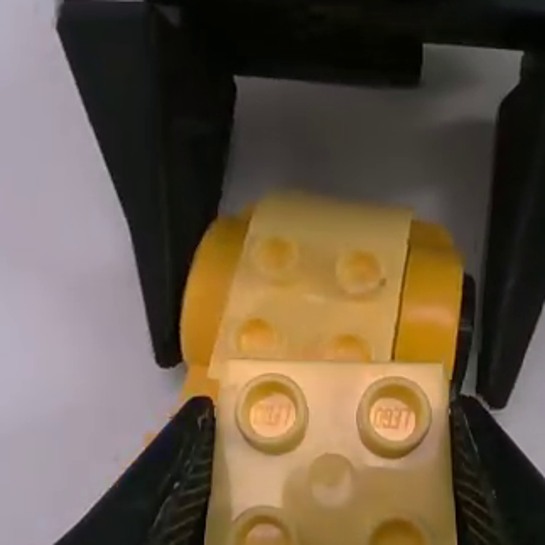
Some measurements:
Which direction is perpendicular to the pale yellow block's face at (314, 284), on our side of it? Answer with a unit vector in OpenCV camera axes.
[-0.08, -0.41, -0.91]
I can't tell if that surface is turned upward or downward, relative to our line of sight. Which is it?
Upward
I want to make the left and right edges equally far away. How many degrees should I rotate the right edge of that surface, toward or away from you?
Turn it away from me by 1 degree
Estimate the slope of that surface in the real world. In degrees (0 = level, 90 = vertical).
3 degrees
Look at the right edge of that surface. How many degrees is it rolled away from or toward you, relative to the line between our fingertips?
0 degrees
